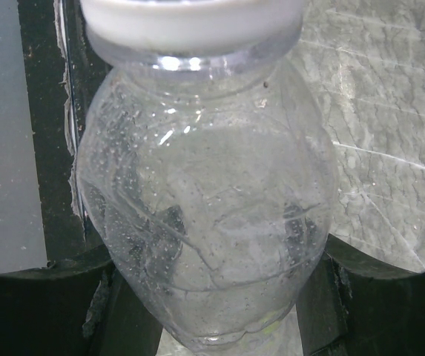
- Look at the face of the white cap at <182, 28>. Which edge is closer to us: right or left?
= Right.
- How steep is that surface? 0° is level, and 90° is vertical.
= 11°.
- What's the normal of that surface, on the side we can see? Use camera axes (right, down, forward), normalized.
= (-0.22, 0.21, -0.95)
